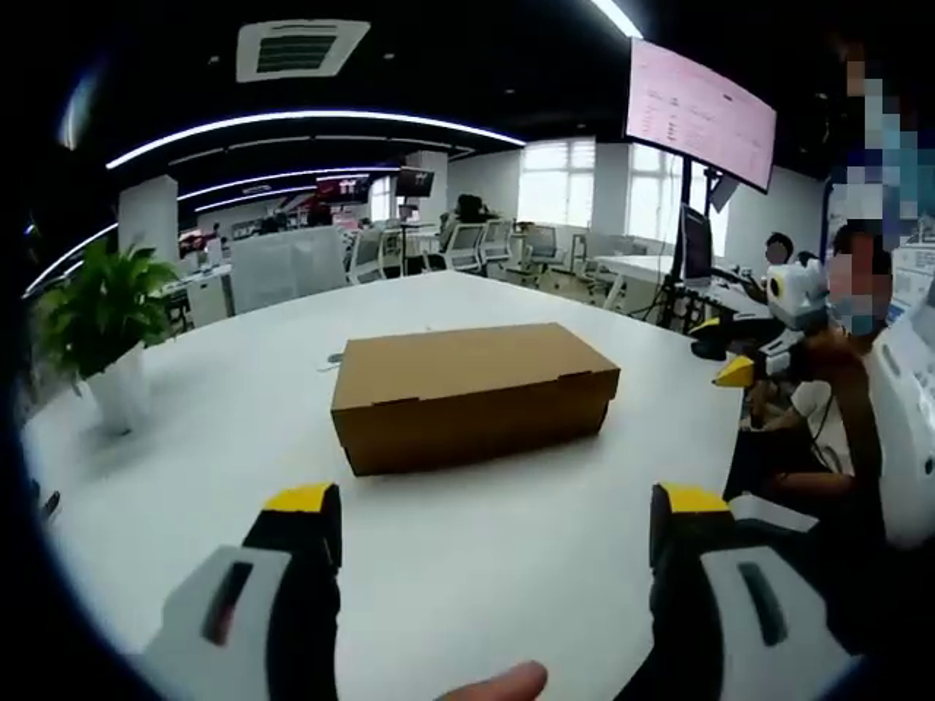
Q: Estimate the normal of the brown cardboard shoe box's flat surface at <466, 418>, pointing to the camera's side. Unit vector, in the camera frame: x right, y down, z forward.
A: [0.25, 0.45, -0.86]
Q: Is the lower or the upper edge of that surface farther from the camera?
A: The lower edge
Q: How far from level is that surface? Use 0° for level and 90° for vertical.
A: 87°
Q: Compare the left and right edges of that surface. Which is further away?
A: The right edge
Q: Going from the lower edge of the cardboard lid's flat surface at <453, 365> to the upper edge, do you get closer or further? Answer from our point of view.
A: Further
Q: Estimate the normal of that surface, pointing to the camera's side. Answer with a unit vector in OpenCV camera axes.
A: [-0.01, -0.90, -0.43]
